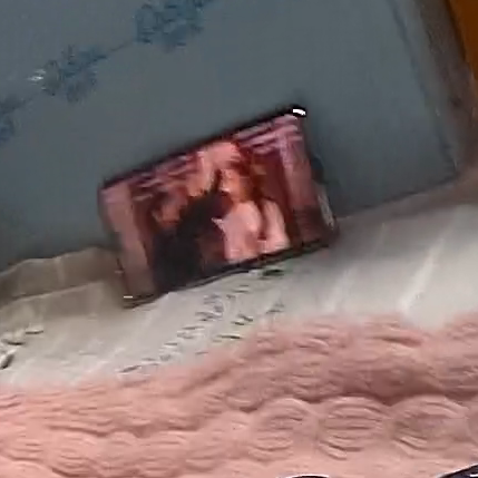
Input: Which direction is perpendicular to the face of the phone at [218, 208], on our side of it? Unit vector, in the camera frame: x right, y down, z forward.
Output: (-0.55, 0.15, -0.82)
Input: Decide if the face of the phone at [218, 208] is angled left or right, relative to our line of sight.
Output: left
